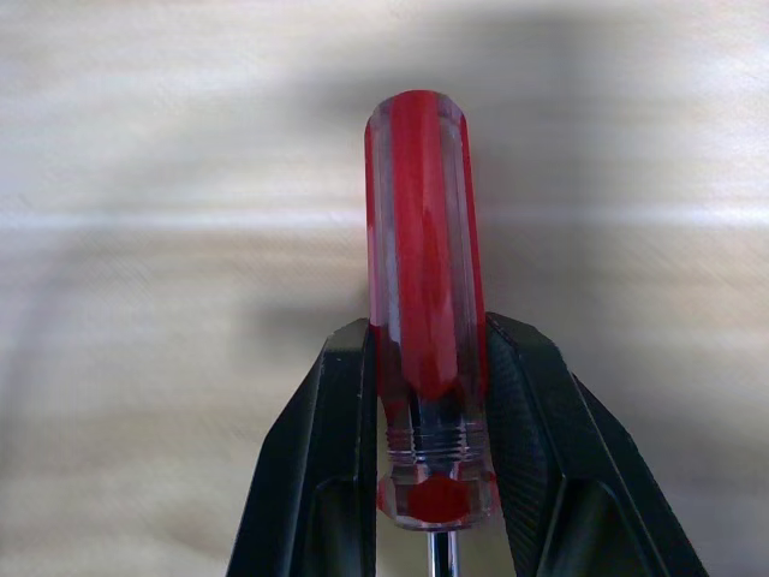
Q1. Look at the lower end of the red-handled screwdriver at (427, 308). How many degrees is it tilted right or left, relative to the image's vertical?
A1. right by 5°

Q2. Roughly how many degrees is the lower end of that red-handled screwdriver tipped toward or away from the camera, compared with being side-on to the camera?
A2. toward by 8°

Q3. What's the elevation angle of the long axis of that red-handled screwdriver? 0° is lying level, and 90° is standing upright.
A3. 6°

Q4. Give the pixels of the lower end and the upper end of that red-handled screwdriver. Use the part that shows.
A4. (444, 533) and (409, 90)

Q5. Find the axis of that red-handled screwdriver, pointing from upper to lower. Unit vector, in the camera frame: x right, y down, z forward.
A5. (0.06, 0.99, -0.16)

